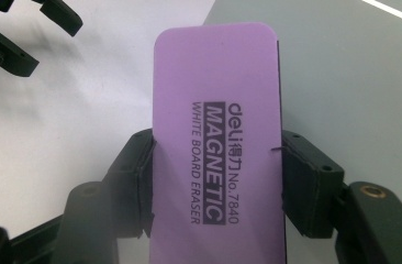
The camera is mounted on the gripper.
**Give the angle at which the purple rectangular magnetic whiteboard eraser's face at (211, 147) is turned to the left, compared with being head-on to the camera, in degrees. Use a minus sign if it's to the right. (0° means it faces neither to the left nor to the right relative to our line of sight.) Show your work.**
Normal (right, down, forward): x=-0.09, y=-0.12, z=-0.99
Result: 3

